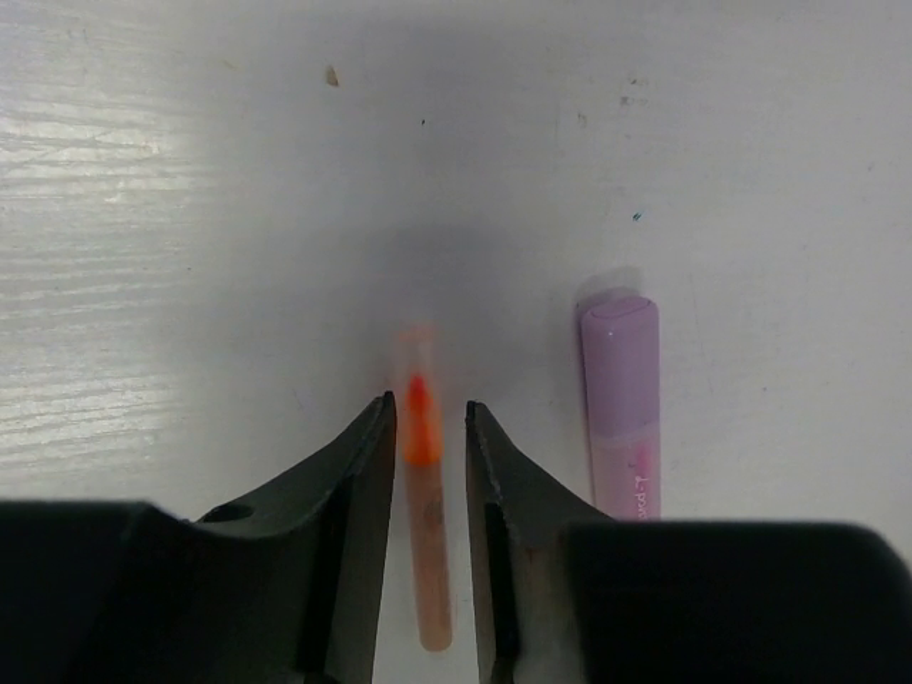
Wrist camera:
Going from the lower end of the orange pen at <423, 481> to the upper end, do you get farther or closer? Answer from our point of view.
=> closer
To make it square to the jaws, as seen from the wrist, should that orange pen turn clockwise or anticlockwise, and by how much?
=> turn it clockwise by 3°
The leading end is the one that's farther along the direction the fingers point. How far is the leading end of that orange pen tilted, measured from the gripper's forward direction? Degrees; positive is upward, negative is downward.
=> 59
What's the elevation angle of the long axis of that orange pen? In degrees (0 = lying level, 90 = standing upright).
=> 1°
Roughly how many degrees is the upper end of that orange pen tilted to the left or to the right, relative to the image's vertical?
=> to the left by 4°
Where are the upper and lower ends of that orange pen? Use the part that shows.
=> <413, 330> and <435, 651>
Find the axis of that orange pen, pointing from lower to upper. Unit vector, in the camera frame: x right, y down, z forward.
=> x=-0.04, y=-0.94, z=-0.33
